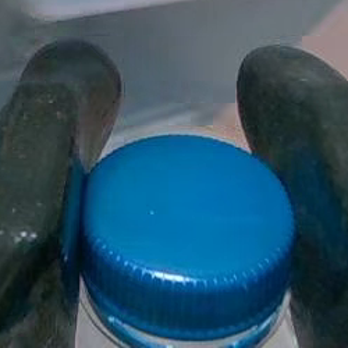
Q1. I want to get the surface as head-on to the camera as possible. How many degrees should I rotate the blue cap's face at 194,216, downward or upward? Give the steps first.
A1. Normal (right, down, forward): [0.03, -0.73, -0.68]
Result: turn it downward by 43 degrees

